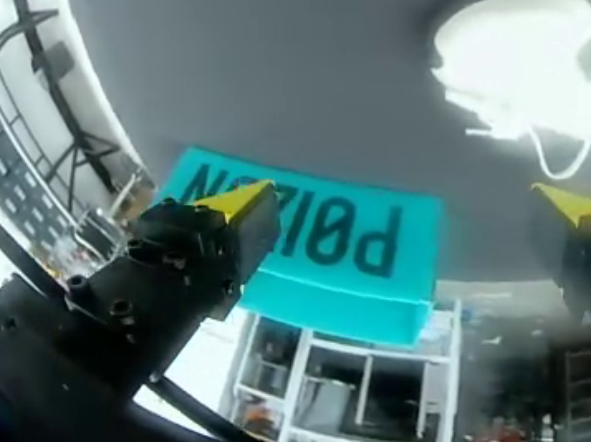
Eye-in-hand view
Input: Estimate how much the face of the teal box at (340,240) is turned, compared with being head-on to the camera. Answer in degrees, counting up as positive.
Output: 27
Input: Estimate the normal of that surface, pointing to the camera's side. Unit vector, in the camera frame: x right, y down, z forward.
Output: [-0.16, -0.51, -0.85]
